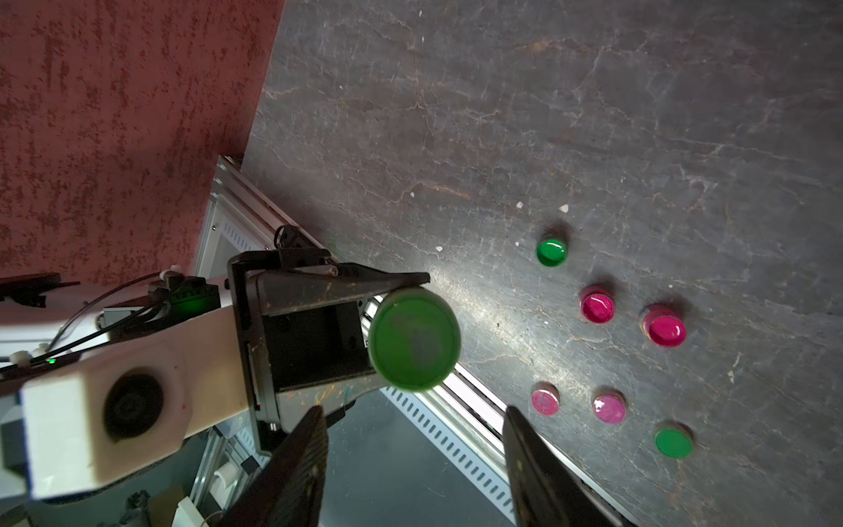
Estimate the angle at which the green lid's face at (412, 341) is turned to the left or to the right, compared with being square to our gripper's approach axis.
to the left by 1°
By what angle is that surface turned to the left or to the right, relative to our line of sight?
to the left by 2°
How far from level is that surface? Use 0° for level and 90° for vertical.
27°
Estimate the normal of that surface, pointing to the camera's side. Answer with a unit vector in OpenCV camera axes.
(0.00, -0.06, -1.00)
